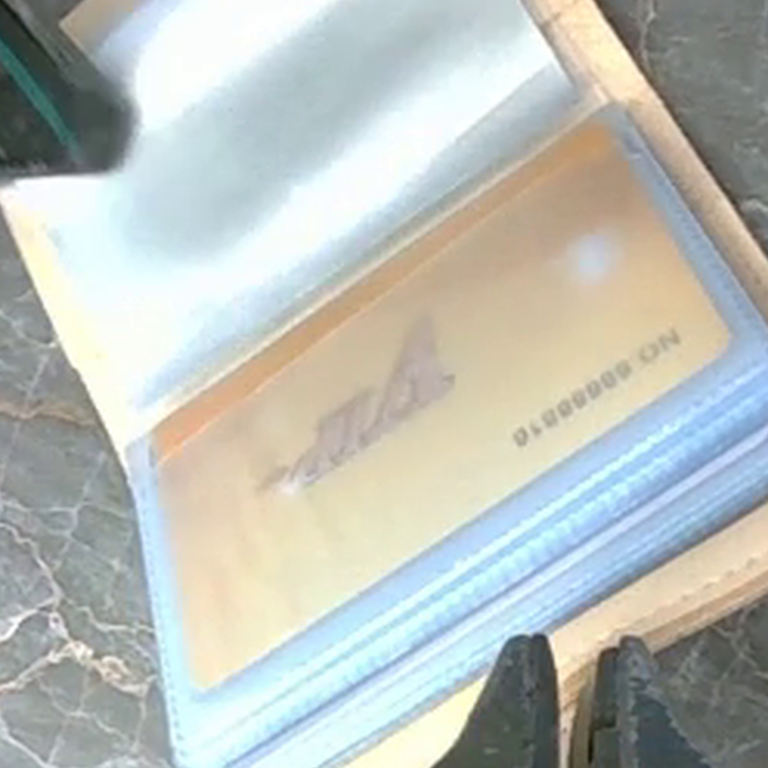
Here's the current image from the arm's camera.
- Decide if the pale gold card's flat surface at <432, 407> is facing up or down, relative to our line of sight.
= Up
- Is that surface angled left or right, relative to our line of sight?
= Left
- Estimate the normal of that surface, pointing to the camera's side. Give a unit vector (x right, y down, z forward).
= x=-0.57, y=-0.50, z=-0.65
